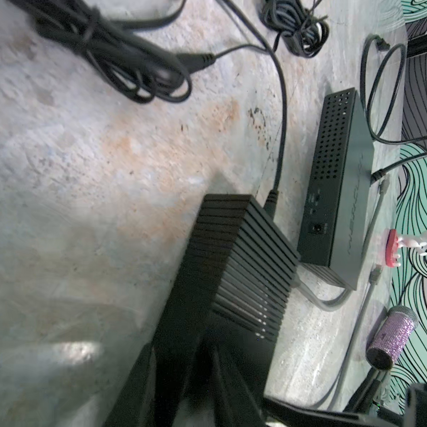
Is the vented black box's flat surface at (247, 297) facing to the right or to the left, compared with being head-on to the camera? Right
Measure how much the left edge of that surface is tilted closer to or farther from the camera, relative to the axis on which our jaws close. Closer by 41°
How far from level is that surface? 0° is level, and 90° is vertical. 1°
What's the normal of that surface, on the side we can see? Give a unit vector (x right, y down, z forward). [0.76, 0.02, -0.65]
